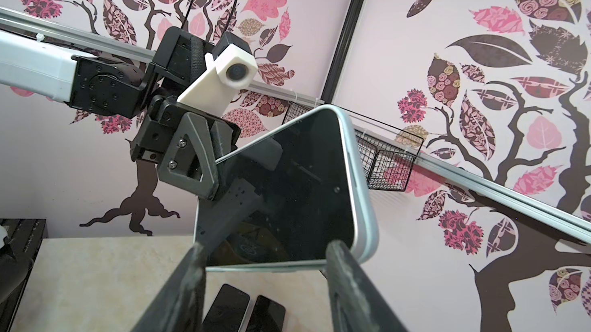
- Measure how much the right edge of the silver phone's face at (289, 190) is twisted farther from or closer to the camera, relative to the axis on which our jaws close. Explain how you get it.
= Normal (right, down, forward): x=-0.71, y=-0.19, z=-0.68
Line between the fingertips: x=1.00, y=0.00, z=0.10
Result: 50 degrees closer
